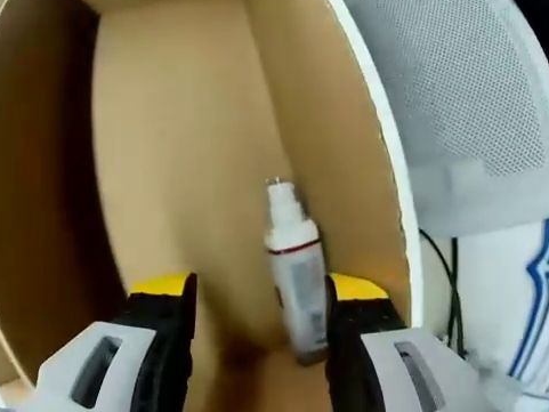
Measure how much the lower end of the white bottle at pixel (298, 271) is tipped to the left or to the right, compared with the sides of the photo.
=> Right by 9 degrees.
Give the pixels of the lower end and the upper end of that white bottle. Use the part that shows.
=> (311, 363) and (283, 178)
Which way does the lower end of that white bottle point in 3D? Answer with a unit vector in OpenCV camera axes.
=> (0.17, 0.99, 0.01)
